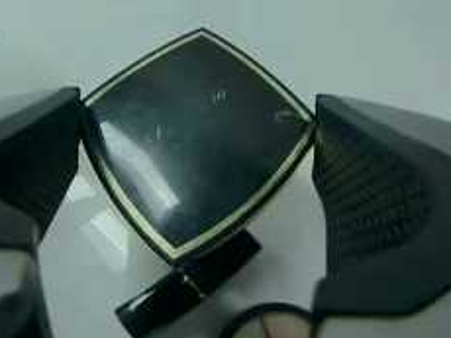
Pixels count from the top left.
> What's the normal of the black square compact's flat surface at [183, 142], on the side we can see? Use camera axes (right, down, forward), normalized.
x=0.08, y=-0.17, z=-0.98
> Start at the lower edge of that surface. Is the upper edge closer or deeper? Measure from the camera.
Deeper
